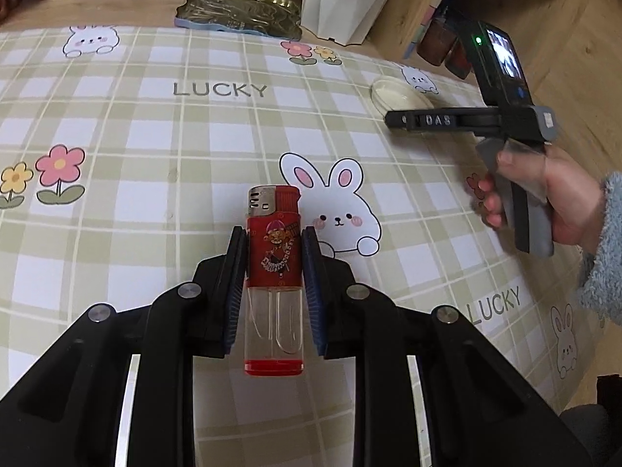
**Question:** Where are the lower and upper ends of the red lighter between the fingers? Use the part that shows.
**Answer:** (274, 376) and (276, 185)

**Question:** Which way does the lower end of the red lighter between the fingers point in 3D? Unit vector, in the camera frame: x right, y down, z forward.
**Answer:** x=0.04, y=0.97, z=-0.24

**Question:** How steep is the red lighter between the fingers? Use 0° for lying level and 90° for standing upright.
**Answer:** 13°

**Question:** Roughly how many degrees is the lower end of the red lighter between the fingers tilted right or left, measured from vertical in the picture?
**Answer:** Left by 1°

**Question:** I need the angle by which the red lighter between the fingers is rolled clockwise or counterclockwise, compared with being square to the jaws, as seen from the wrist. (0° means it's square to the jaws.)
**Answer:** Clockwise by 1°

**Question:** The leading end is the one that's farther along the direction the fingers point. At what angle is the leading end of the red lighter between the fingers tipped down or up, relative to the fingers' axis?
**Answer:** Up by 46°

